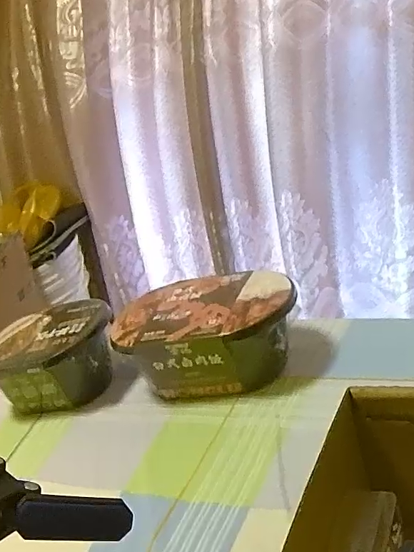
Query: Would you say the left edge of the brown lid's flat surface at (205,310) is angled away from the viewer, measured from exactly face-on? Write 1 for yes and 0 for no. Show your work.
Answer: Normal (right, down, forward): [-0.26, -0.88, -0.39]
Result: 1
